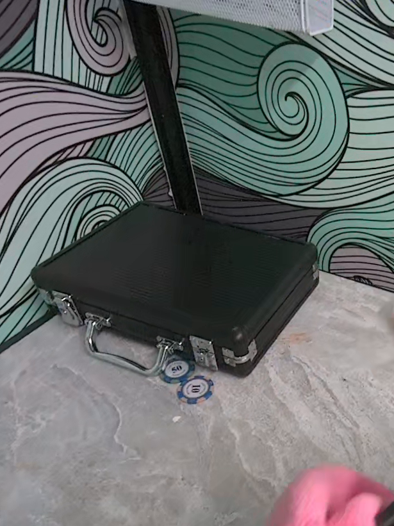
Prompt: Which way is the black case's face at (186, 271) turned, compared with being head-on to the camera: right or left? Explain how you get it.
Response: Normal (right, down, forward): x=-0.18, y=-0.84, z=-0.51
Result: Left.

